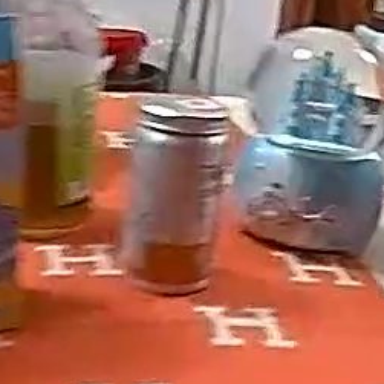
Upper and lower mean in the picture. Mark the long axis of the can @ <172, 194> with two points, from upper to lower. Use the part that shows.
<183, 96> and <162, 293>
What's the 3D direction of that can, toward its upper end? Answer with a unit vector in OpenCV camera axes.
(0.10, -0.95, -0.29)
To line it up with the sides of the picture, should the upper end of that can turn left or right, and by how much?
turn it left by 6 deg
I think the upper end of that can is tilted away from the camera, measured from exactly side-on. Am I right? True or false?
false
